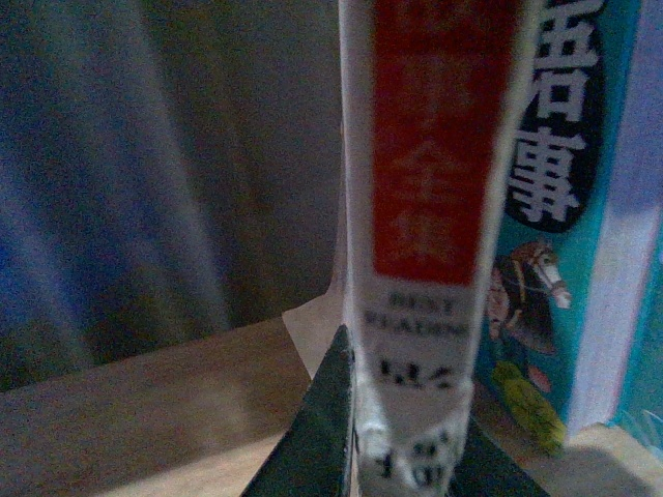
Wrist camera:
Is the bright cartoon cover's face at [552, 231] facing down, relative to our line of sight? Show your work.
Normal (right, down, forward): x=-0.94, y=0.23, z=-0.26
Result: yes

